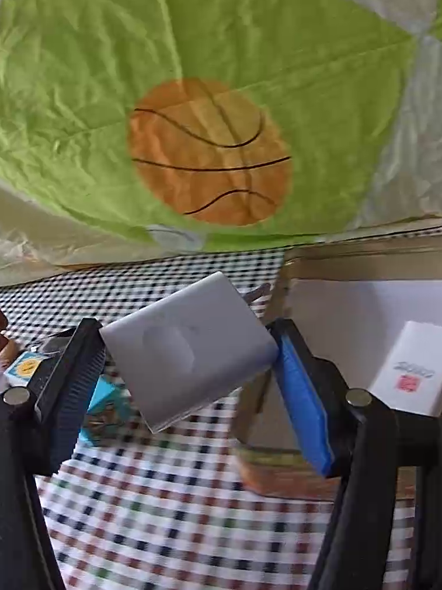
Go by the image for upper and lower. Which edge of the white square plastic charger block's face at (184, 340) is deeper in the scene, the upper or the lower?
Upper.

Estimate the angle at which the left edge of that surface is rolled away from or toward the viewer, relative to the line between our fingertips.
3° away.

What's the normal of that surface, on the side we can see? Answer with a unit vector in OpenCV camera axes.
[0.03, -0.46, -0.89]

